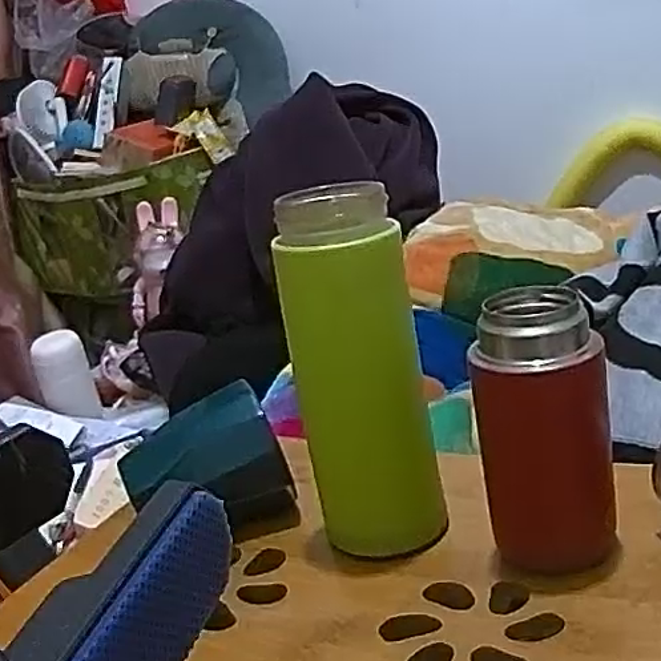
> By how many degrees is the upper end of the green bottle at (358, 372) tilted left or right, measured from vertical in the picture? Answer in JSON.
{"direction": "left", "degrees": 10}
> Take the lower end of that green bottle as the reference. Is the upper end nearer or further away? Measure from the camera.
Nearer.
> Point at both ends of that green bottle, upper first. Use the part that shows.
(328, 185) and (395, 556)
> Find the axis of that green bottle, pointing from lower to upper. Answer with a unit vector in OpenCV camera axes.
x=-0.16, y=-0.95, z=-0.27
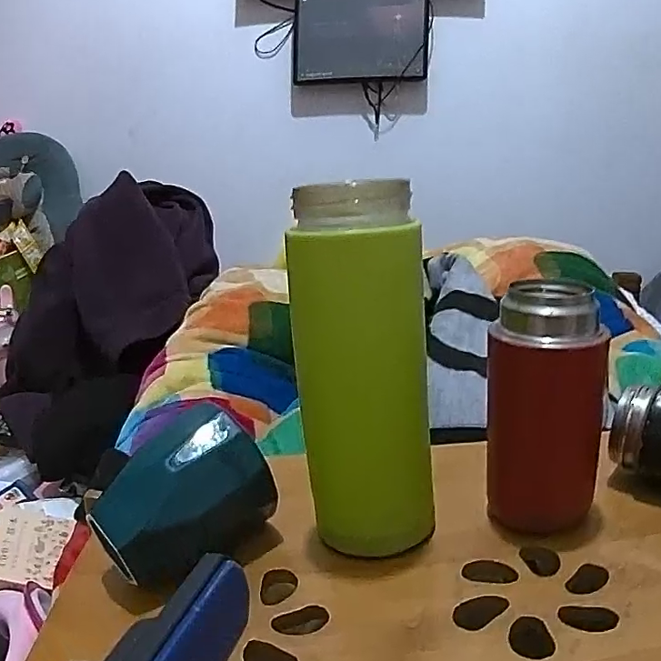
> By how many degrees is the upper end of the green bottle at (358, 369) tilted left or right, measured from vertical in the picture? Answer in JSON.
{"direction": "left", "degrees": 5}
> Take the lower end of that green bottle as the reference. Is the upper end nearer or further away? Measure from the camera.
Nearer.
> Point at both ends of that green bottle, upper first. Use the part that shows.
(345, 182) and (380, 557)
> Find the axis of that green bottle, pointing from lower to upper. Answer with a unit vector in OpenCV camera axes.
x=-0.10, y=-0.96, z=-0.27
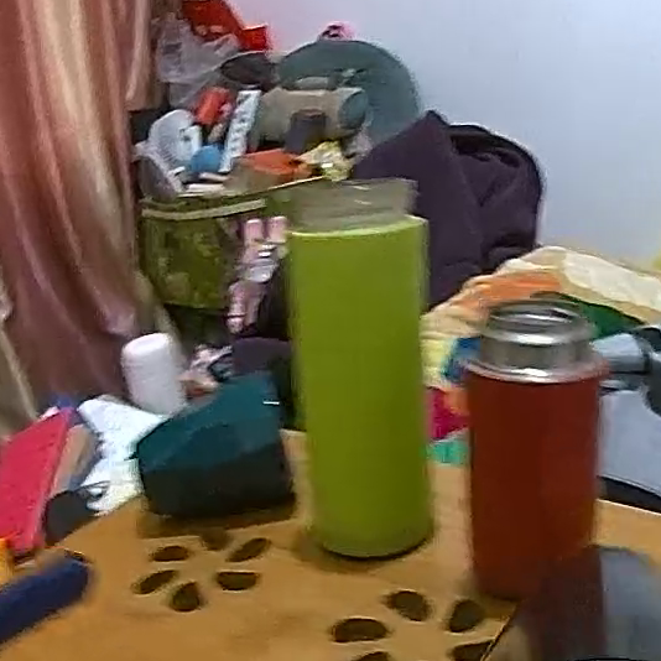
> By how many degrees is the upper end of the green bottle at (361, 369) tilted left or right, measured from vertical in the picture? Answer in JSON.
{"direction": "left", "degrees": 4}
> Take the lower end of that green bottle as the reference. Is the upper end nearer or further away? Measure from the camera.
Nearer.
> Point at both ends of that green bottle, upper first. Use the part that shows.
(354, 181) and (378, 557)
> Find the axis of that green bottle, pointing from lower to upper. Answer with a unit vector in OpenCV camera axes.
x=-0.09, y=-0.97, z=-0.23
